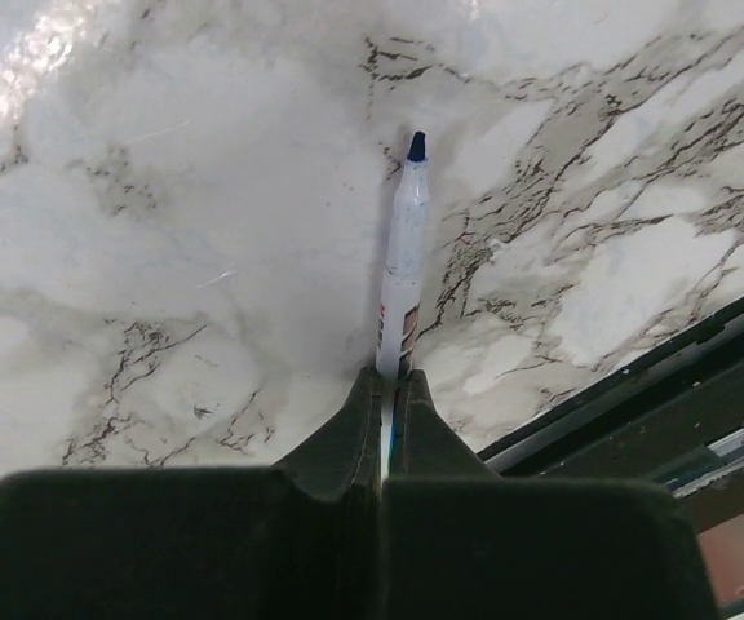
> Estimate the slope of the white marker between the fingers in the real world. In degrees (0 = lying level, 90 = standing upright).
3 degrees
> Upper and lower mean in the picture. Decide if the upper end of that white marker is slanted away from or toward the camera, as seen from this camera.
toward
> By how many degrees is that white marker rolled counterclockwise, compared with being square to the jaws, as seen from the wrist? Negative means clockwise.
-7
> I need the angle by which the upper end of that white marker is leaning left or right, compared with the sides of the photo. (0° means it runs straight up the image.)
right by 6 degrees
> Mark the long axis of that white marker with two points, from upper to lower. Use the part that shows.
(x=419, y=132) and (x=390, y=381)
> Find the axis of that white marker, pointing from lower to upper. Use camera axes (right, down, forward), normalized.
[0.06, -0.81, -0.58]
